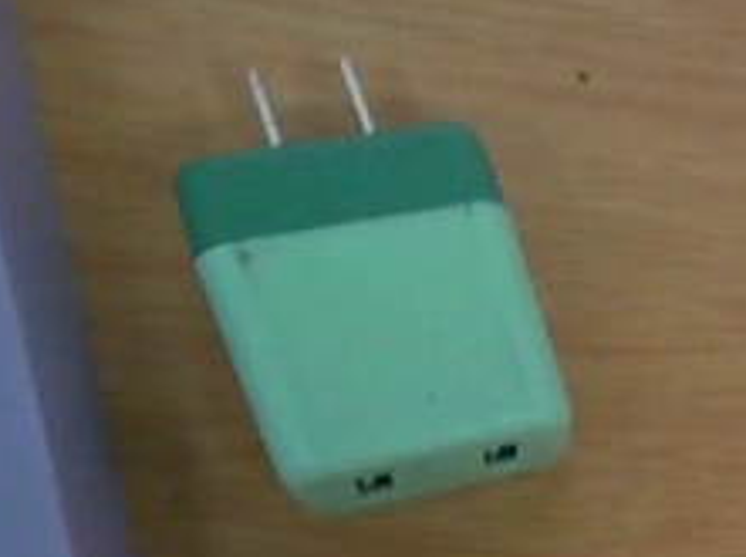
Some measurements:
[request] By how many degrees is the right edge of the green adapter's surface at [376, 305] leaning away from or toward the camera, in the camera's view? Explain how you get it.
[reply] Normal (right, down, forward): (-0.07, -0.37, -0.93)
Result: toward by 5 degrees
